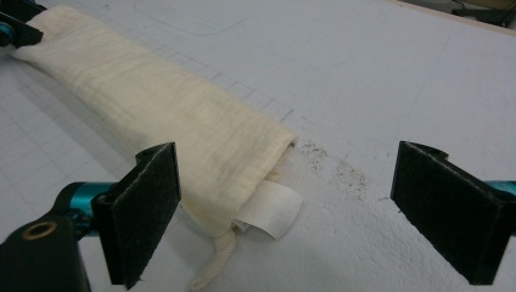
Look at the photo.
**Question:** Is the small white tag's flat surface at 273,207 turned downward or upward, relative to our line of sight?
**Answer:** Upward.

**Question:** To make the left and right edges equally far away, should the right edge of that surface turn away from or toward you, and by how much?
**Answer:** Turn it toward me by 13 deg.

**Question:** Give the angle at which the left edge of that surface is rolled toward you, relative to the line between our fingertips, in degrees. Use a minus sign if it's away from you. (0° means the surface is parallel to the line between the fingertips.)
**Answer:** 8

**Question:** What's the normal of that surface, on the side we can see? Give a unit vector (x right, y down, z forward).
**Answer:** x=0.15, y=-0.59, z=-0.79

